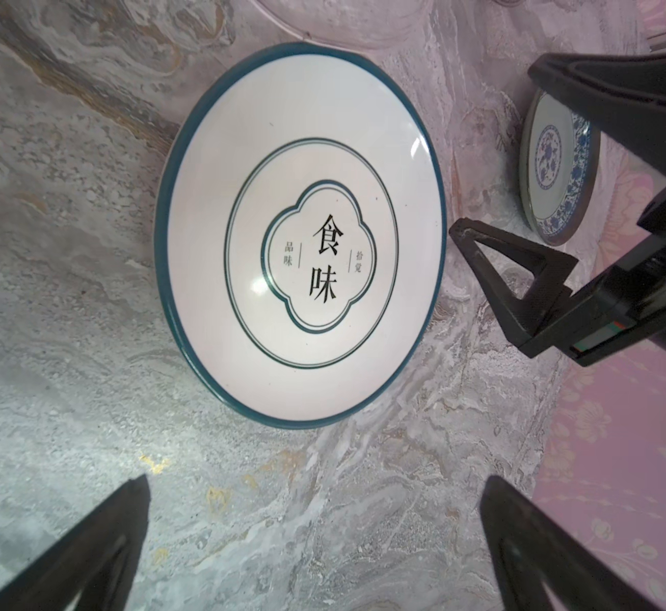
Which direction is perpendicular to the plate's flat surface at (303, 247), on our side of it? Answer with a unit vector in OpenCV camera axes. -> [0.61, 0.18, -0.77]
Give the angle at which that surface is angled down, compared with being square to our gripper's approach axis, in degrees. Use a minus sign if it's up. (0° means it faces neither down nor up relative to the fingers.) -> -15
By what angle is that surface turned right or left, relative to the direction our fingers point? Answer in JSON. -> {"direction": "right", "degrees": 34}
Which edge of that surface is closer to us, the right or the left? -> left
